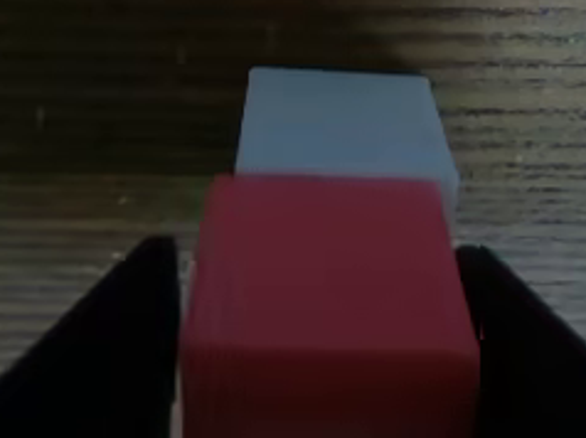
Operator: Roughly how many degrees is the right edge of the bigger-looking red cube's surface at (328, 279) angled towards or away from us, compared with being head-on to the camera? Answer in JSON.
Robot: {"direction": "away", "degrees": 6}
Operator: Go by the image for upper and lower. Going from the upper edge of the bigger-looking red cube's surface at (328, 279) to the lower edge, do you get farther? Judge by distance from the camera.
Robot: no
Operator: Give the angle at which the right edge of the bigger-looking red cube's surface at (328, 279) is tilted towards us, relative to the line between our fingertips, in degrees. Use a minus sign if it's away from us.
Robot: -4
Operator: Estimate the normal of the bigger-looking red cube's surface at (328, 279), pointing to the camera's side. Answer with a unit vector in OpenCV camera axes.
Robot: (0.05, -0.75, -0.66)
